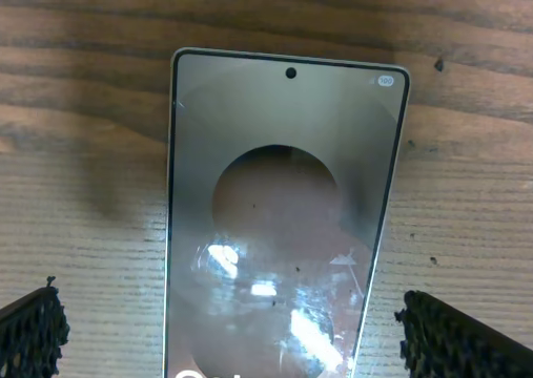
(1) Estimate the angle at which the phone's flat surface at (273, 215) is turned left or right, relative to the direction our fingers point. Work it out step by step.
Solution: Normal (right, down, forward): (0.06, 0.23, -0.97)
Fingers: (-0.06, -0.44, 0.90)
Result: Left by 1 deg
